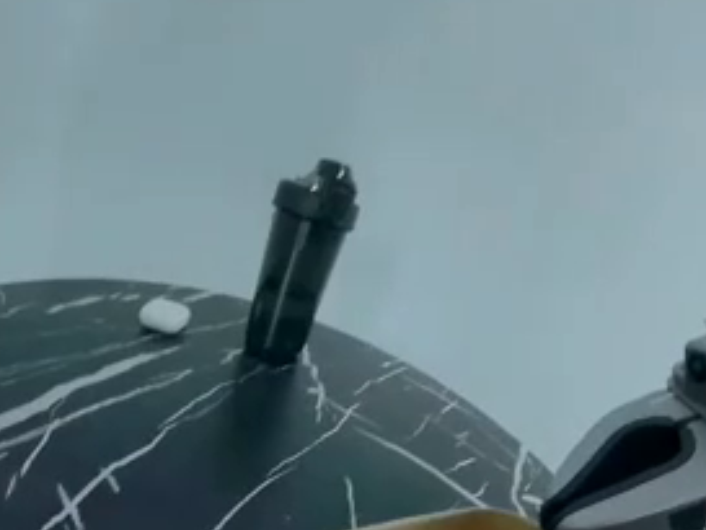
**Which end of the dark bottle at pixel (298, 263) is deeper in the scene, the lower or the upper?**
lower

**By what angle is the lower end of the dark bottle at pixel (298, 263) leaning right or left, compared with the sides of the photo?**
18° left

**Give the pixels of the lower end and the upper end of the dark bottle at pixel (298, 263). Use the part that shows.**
(267, 362) and (333, 160)

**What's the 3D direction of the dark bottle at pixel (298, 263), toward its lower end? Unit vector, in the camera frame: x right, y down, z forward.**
[-0.36, 0.91, 0.21]

